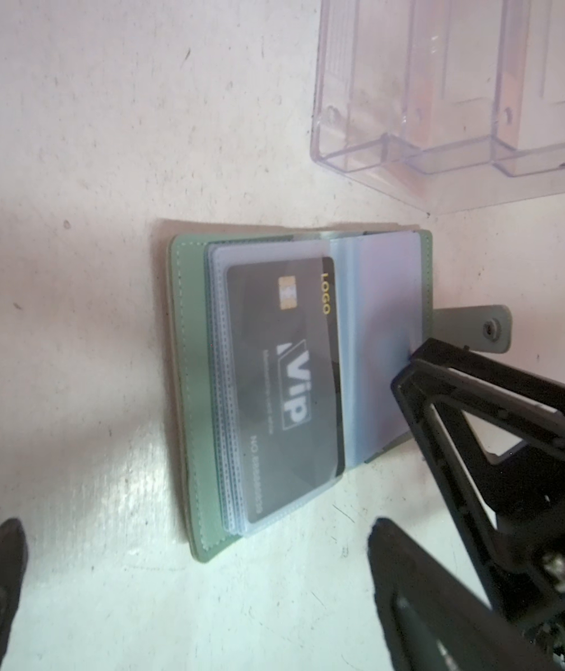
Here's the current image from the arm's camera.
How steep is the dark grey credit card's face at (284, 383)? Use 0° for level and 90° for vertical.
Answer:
0 degrees.
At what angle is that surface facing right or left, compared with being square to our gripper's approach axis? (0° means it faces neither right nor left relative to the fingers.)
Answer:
33 degrees right.
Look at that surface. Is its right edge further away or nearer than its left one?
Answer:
Further away.
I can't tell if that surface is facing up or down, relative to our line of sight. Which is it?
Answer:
Down.
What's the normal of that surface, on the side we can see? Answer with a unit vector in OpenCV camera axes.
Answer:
(0.70, 0.07, -0.71)
